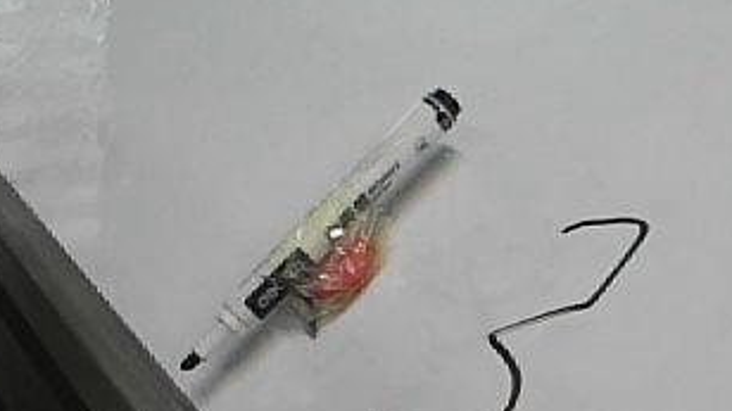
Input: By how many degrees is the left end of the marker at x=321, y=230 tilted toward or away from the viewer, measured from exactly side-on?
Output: Toward by 6 degrees
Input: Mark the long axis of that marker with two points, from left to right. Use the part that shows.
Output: x=182, y=368 and x=454, y=97
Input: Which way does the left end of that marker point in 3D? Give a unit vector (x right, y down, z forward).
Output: [-0.70, 0.70, -0.14]
